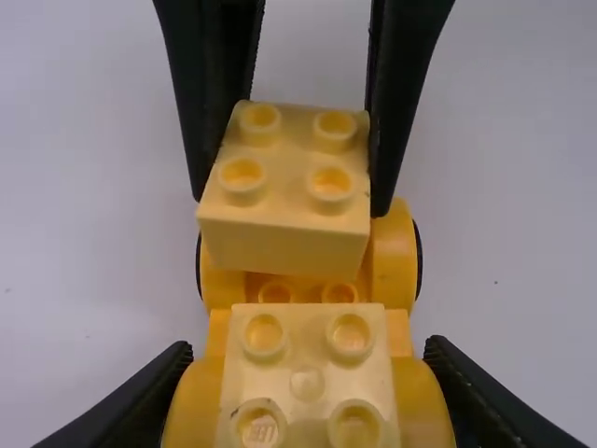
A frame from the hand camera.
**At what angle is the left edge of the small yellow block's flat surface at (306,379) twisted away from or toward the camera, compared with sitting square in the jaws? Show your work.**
Normal (right, down, forward): (0.00, -0.55, -0.84)
Line between the fingertips: (1.00, -0.01, -0.02)
Result: Toward the camera by 1 degree.

